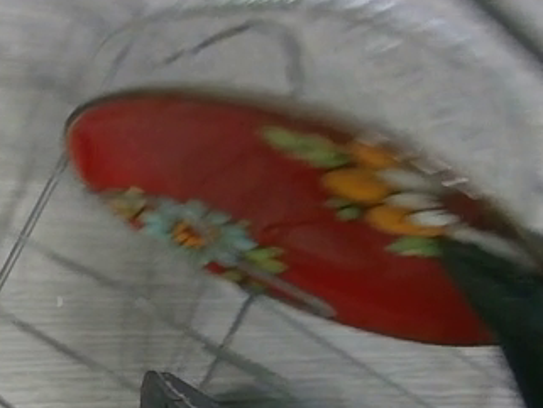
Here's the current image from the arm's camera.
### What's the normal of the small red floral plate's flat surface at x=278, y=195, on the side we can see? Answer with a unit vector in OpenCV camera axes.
[-0.31, 0.80, -0.51]

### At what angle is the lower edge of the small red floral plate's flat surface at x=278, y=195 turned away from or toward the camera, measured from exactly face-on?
Away from the camera by 57 degrees.

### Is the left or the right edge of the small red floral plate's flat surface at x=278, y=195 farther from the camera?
The left edge.

